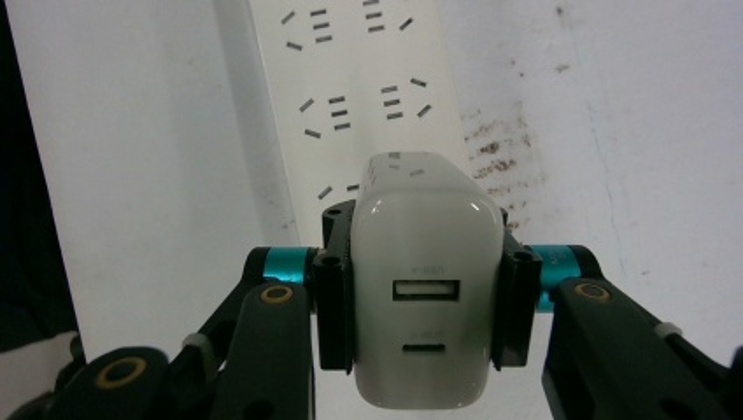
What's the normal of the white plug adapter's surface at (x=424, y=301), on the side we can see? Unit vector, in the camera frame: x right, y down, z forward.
[0.01, 0.26, -0.97]

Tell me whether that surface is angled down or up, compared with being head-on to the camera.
Down

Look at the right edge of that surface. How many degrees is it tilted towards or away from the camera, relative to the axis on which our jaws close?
0°

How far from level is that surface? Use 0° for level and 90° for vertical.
14°

